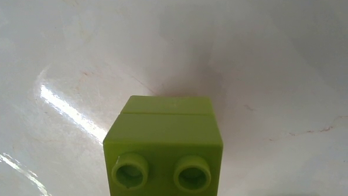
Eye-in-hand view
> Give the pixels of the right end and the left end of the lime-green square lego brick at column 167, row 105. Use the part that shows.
column 213, row 106 and column 121, row 104
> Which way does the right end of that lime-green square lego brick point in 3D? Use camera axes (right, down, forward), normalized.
x=1.00, y=0.02, z=0.03
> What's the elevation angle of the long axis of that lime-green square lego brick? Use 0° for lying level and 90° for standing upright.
4 deg
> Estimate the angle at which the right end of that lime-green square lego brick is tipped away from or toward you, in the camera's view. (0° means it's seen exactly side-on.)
0 deg
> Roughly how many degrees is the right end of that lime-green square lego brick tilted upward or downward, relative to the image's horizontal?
Downward by 1 deg
